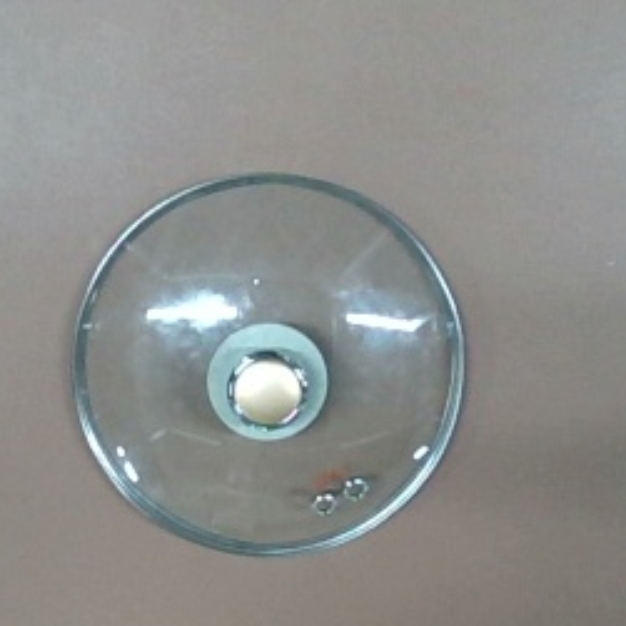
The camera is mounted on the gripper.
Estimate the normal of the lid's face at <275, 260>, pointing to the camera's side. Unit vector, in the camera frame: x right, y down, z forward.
(0.05, 0.12, -0.99)
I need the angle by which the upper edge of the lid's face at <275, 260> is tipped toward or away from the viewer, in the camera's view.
4° toward the viewer
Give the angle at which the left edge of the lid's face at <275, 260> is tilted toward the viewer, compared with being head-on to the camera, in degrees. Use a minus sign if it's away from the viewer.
1
